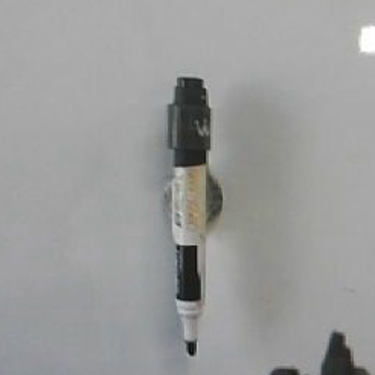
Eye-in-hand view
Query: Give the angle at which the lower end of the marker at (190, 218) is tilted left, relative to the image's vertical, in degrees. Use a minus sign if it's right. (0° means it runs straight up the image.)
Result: 0
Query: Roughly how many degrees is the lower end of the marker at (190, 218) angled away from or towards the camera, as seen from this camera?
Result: away from the camera by 9°
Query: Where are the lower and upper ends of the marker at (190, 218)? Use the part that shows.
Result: (190, 355) and (189, 78)
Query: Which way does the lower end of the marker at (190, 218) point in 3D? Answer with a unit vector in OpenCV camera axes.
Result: (0.00, 0.99, 0.11)
